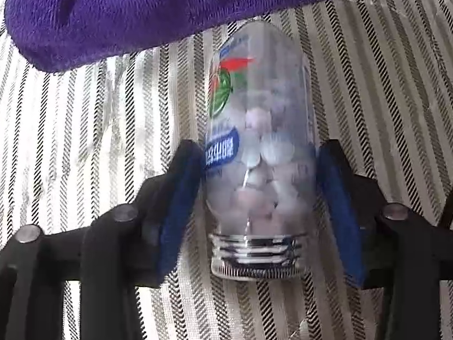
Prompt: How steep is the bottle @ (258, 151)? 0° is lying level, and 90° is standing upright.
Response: 8 deg

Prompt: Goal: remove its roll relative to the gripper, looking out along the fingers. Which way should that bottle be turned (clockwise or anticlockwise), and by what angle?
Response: turn it 1 deg clockwise

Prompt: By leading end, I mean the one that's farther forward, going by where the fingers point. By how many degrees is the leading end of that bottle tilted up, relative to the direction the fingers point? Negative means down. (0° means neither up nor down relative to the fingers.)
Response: 55

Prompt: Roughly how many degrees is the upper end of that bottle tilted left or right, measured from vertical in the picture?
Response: 0 deg

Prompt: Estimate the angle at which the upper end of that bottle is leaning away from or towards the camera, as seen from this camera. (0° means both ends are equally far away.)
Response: 6 deg away from the camera

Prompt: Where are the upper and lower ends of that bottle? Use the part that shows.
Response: (258, 21) and (259, 280)

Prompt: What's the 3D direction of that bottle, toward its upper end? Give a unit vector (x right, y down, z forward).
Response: (0.01, -1.00, 0.03)

